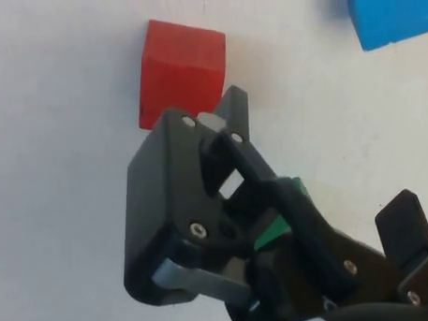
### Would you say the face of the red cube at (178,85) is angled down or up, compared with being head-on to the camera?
down

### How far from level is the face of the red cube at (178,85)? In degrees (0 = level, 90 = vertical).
3°

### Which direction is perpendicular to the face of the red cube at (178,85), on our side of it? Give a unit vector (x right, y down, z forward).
(0.01, 0.57, -0.82)

